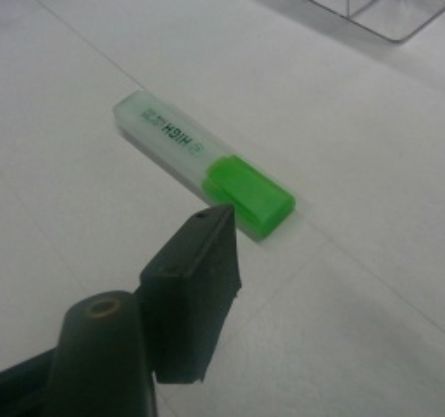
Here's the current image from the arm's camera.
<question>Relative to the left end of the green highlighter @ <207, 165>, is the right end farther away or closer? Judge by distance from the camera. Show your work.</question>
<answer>Ends: right <281, 224>; left <122, 98>
Axis, left to right (right, down, forward): [0.64, 0.55, -0.55]
Result: Closer</answer>
